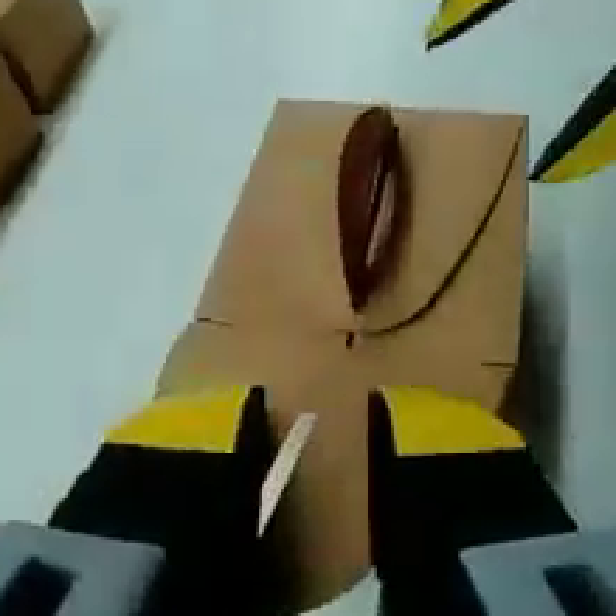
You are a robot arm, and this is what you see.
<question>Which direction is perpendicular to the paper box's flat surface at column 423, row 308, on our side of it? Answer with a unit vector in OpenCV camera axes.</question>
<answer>[-0.18, -0.46, -0.87]</answer>
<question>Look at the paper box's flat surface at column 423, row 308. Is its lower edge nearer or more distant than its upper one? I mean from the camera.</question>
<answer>Nearer.</answer>
